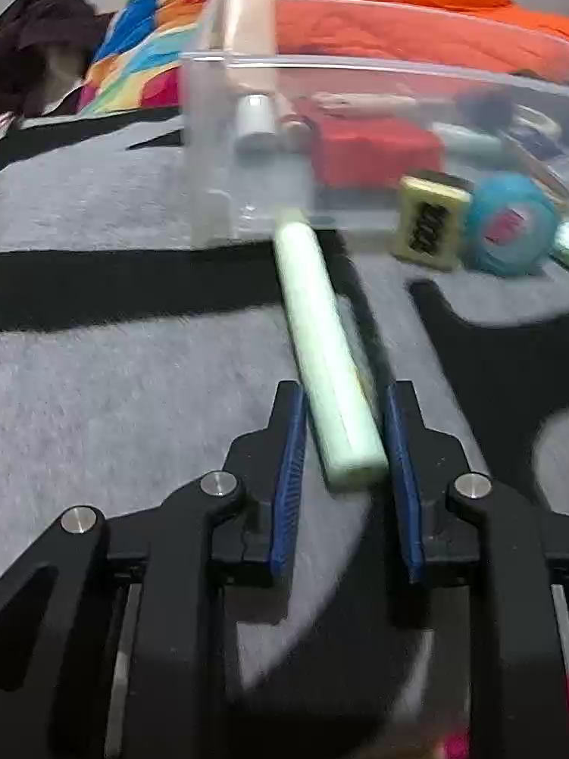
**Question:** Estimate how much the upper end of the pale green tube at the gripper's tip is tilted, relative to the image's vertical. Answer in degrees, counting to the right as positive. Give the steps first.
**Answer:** Ends: upper (288, 211); lower (360, 487)
Result: -15

